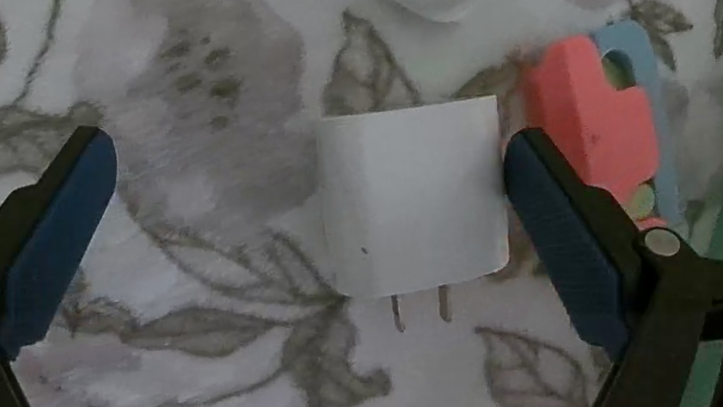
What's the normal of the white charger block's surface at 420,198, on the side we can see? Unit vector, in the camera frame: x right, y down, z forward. x=0.12, y=0.22, z=-0.97
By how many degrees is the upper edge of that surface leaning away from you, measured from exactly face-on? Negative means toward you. -12
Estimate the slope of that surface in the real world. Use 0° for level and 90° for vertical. 3 degrees.
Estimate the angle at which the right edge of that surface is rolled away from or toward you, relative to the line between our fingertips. 0 degrees.
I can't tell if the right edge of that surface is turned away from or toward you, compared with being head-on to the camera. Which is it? Away from me.
